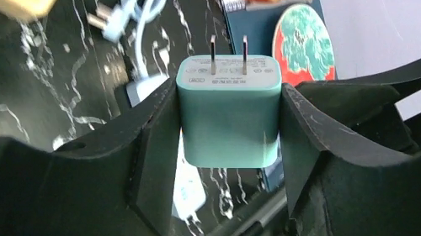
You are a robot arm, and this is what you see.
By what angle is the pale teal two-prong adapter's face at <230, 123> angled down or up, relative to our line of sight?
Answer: down by 41°
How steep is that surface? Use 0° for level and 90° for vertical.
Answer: 57°
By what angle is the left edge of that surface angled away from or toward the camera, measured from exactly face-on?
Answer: away from the camera by 1°
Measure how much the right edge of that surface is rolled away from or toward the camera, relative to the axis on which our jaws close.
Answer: 0°
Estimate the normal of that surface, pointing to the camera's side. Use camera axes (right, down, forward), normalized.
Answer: x=-0.07, y=0.65, z=-0.76
